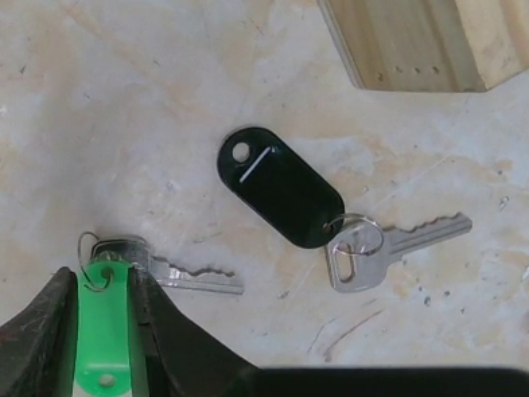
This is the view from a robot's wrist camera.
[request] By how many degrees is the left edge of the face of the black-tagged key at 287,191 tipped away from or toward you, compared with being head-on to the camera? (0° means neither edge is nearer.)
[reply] toward me by 24 degrees
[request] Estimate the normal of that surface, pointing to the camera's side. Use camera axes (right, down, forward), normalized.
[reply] (0.36, 0.18, -0.92)
